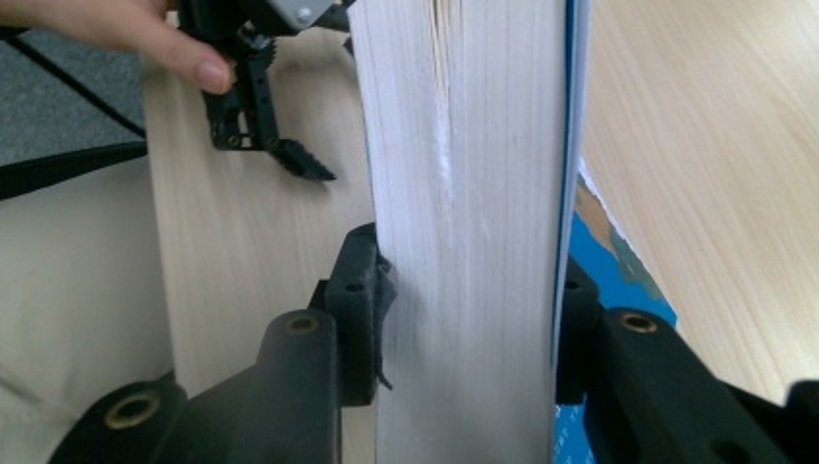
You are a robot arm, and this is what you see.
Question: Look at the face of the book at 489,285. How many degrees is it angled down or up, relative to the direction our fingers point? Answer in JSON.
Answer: {"direction": "up", "degrees": 13}

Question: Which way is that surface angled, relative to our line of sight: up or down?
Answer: down

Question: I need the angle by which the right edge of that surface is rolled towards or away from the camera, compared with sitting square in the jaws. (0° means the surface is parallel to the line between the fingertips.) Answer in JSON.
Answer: {"direction": "towards", "degrees": 18}

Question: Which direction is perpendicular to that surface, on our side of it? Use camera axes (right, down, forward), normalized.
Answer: [-0.30, 0.08, -0.95]

